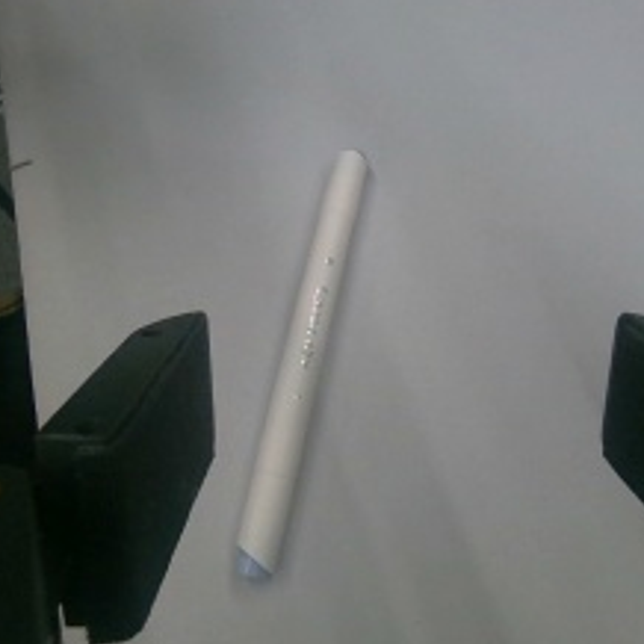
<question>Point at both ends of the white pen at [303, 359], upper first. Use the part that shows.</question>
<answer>[353, 151] and [250, 578]</answer>
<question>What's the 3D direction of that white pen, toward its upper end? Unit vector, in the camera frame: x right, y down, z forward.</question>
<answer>x=0.21, y=-0.90, z=0.37</answer>
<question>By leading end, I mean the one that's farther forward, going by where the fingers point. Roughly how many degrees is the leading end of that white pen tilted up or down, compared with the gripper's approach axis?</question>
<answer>Up by 49 degrees</answer>
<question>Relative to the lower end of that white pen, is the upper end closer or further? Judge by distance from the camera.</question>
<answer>Further</answer>
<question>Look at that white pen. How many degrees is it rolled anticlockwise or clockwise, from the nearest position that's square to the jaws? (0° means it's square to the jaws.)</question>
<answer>Clockwise by 15 degrees</answer>
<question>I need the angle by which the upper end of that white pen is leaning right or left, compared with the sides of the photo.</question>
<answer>Right by 14 degrees</answer>
